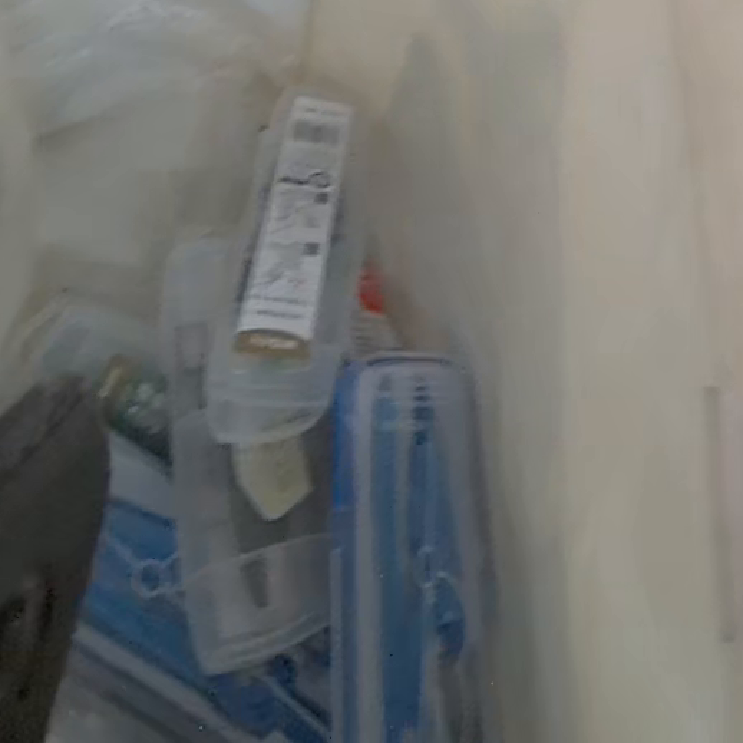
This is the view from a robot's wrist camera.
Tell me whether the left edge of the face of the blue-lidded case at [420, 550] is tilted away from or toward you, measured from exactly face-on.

toward me

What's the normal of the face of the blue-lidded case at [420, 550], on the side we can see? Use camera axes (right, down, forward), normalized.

x=0.17, y=-0.13, z=-0.98

